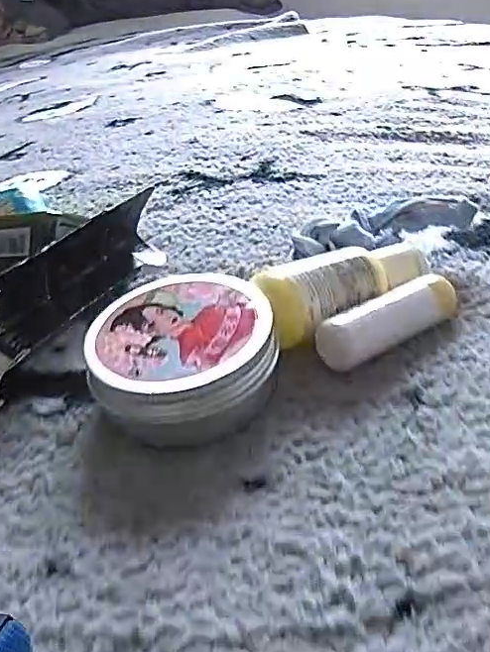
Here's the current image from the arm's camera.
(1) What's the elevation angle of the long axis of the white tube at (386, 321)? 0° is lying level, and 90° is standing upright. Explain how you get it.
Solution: Ends: left (319, 356); right (454, 288)
Axis, right to left (right, down, forward): [-0.82, 0.39, -0.42]
Up: [-0.11, -0.82, -0.57]
Result: 1 deg
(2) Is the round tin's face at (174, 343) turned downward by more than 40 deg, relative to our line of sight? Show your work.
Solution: Normal (right, down, forward): [-0.13, -0.78, -0.61]
Result: No
